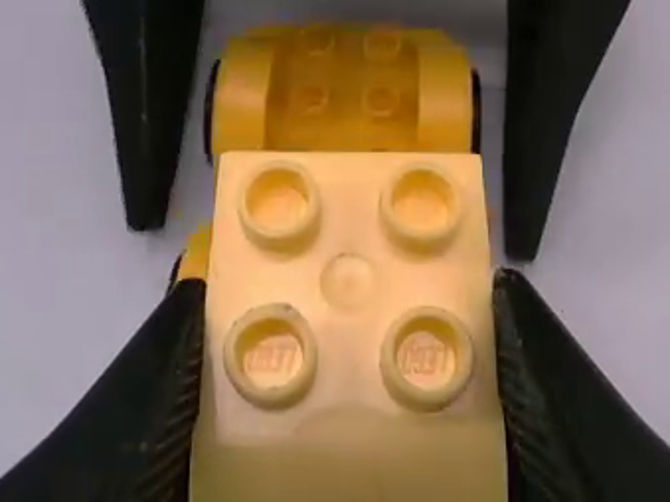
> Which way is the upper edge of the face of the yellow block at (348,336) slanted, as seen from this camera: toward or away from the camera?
away from the camera
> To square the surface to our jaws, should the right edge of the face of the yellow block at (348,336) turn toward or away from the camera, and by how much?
turn it 2 deg toward the camera
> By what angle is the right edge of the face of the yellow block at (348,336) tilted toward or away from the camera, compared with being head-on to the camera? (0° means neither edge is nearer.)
2 deg away from the camera
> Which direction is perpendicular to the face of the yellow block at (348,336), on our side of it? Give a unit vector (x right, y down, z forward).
x=0.02, y=-0.26, z=-0.97
